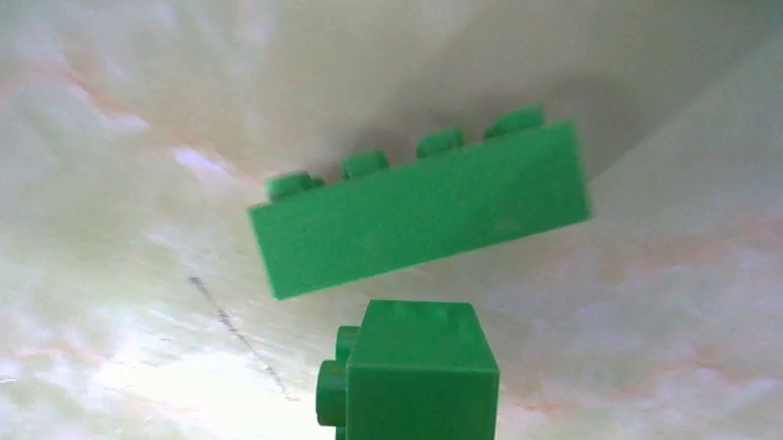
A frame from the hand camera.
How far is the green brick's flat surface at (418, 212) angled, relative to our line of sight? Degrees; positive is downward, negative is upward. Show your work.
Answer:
Normal (right, down, forward): x=-0.04, y=0.04, z=-1.00
Result: 1
